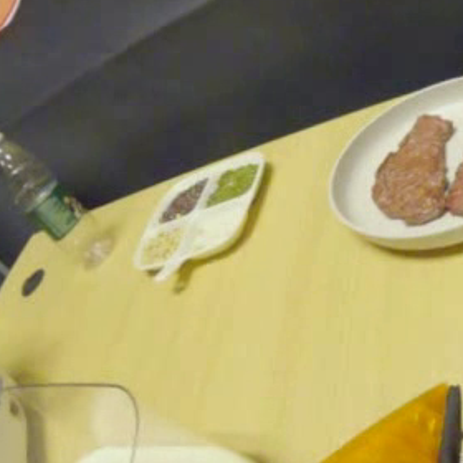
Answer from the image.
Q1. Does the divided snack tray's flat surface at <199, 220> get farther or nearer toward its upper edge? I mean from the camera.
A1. farther

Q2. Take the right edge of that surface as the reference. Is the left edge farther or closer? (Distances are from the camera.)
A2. farther

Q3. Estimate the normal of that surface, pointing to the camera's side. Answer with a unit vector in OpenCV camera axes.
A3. x=-0.58, y=-0.65, z=-0.49

